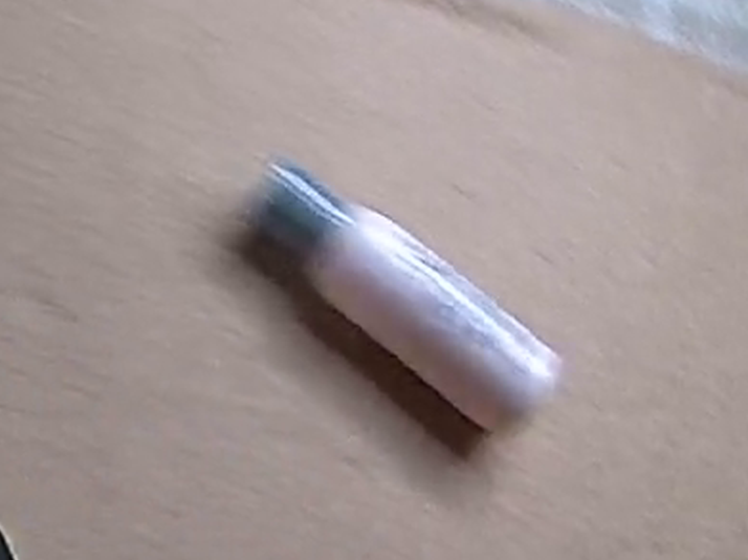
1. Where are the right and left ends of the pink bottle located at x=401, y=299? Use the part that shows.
x=542, y=412 and x=255, y=190
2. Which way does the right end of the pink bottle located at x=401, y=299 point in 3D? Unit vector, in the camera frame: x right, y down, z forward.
[0.81, 0.58, 0.04]
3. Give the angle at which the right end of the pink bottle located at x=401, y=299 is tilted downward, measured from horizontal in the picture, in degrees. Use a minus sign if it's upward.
38
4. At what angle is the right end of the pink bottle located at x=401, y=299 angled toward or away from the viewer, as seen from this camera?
away from the viewer by 4°
